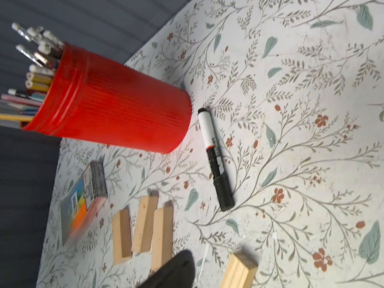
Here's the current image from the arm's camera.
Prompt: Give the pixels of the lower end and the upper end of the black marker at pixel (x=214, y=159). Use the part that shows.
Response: (x=227, y=210) and (x=201, y=108)

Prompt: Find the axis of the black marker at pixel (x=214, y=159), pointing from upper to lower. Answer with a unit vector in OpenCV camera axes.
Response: x=0.18, y=0.83, z=-0.53

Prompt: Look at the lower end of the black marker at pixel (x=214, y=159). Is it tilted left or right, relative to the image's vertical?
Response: Right.

